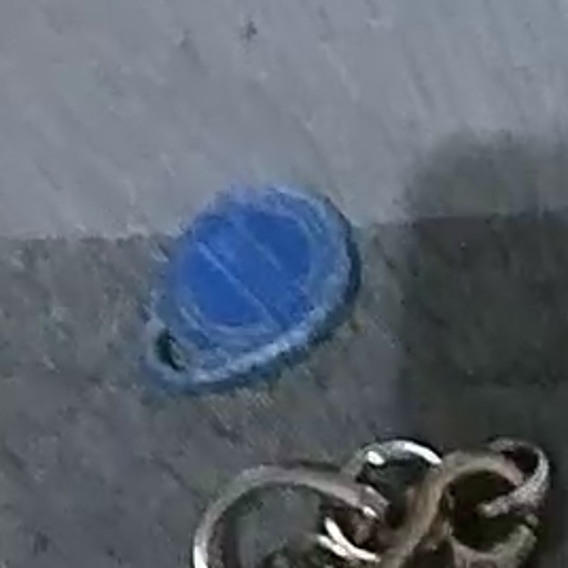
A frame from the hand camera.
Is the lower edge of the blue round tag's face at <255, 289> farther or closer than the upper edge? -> closer
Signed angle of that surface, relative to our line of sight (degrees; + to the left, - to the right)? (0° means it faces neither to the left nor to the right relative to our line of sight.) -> 22
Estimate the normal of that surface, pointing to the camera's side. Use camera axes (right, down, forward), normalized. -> (-0.32, -0.40, -0.86)
